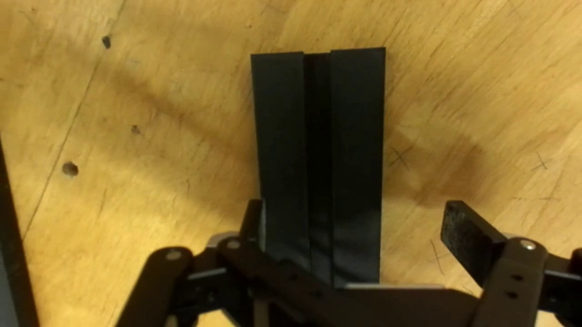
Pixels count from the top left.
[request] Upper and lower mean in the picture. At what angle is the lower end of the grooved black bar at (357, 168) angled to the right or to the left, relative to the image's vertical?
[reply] 1° to the left
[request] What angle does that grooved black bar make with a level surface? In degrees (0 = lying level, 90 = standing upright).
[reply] 0°
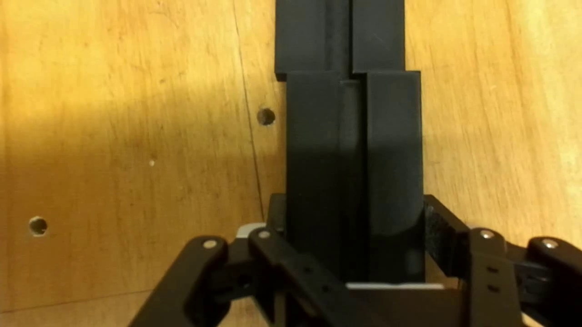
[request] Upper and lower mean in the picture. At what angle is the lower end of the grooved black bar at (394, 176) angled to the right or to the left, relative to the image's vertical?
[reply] 0°
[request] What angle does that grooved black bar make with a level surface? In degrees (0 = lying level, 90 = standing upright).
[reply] 3°
